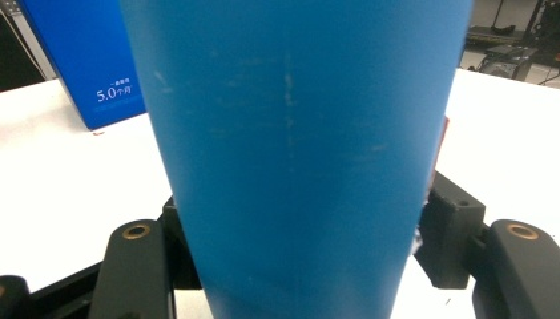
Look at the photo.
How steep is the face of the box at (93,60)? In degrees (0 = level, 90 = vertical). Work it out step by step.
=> Normal (right, down, forward): x=0.61, y=0.44, z=-0.66
Up: x=-0.06, y=-0.81, z=-0.58
Result: 90 degrees
